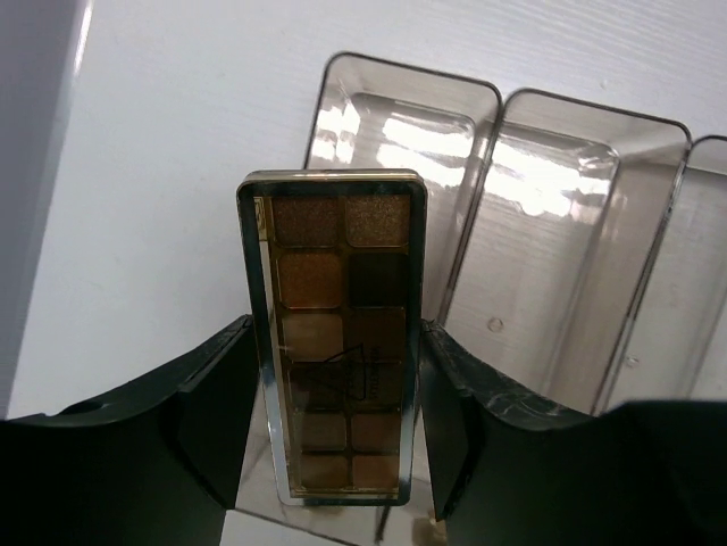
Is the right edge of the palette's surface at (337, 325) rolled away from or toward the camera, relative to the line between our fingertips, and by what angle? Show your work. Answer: Normal (right, down, forward): (0.00, 0.44, -0.90)
Line between the fingertips: (1.00, 0.00, 0.01)
Result: 1 degree toward the camera.
